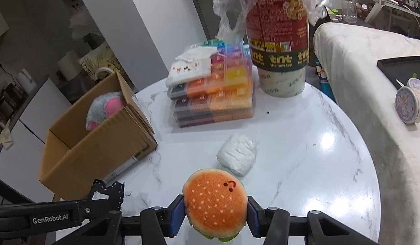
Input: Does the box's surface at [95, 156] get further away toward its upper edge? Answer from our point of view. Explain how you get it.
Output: Normal (right, down, forward): [0.45, 0.45, -0.77]
Result: no
